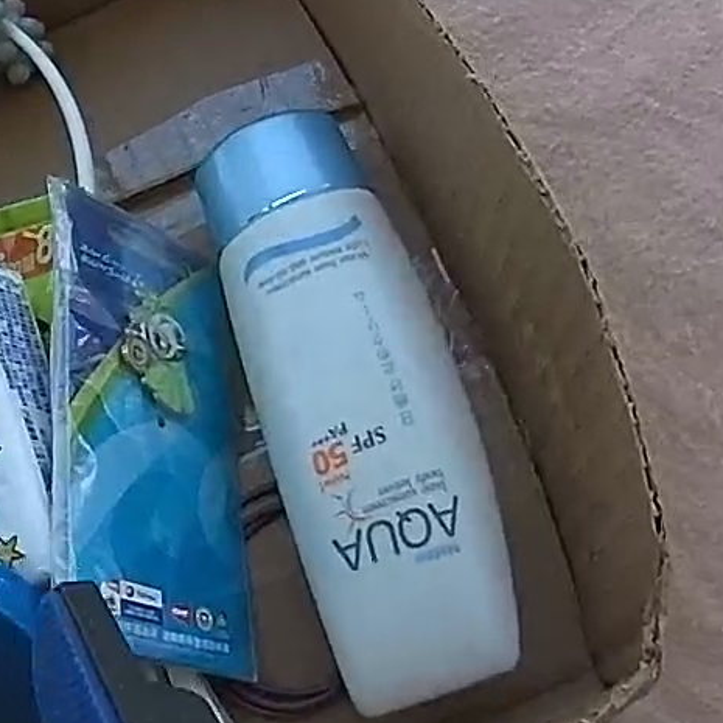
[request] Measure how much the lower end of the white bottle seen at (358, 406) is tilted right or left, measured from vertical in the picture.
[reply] right by 16 degrees
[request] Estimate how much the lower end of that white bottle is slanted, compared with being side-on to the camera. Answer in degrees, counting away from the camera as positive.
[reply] -24
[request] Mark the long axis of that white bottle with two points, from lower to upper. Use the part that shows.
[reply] (425, 702) and (259, 119)
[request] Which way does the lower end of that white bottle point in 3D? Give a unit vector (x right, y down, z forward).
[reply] [0.29, 0.87, -0.40]
